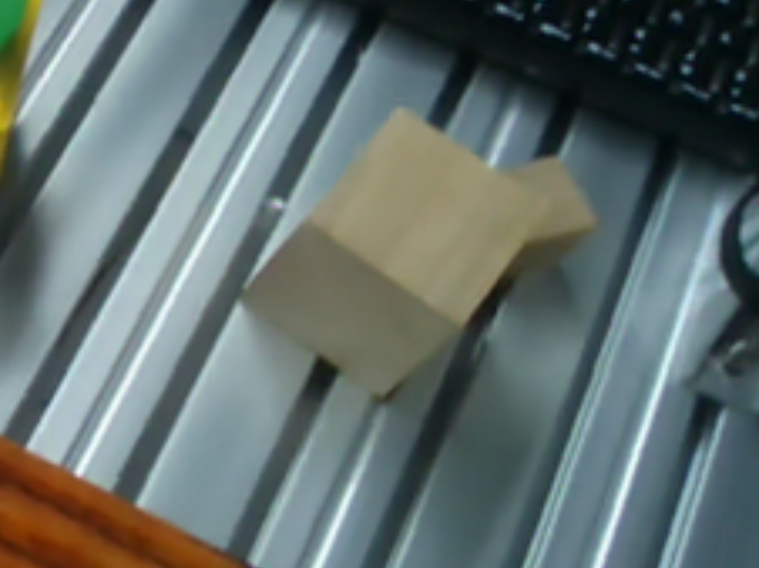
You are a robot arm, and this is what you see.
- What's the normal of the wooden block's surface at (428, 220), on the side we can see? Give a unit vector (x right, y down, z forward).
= x=0.38, y=-0.50, z=-0.78
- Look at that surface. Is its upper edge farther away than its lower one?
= yes
